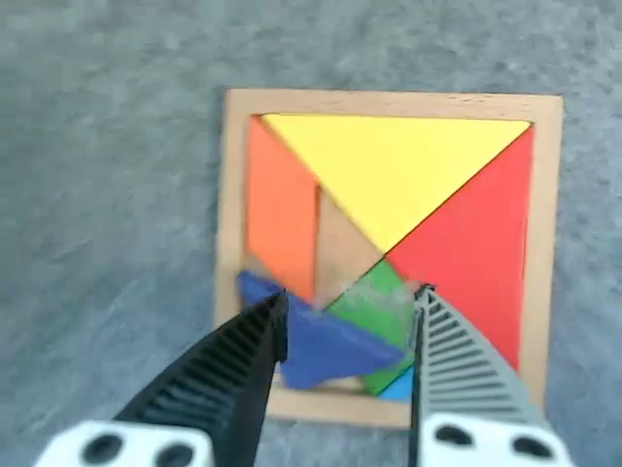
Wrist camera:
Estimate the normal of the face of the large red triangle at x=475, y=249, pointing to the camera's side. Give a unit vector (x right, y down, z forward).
[-0.09, -0.02, -1.00]
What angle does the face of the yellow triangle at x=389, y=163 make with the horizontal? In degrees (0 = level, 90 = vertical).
4 degrees
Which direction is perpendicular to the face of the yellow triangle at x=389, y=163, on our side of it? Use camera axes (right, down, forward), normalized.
[-0.11, -0.05, -0.99]
